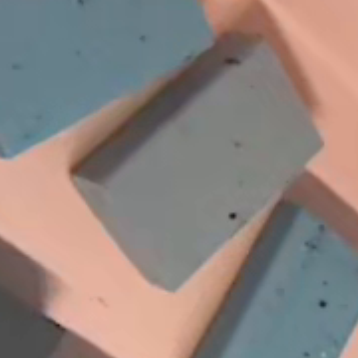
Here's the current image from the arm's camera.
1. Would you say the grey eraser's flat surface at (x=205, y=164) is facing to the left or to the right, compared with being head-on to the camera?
right
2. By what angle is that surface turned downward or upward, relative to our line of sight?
down by 9 degrees
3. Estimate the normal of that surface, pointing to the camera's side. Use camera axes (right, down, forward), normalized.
[0.53, 0.14, -0.84]
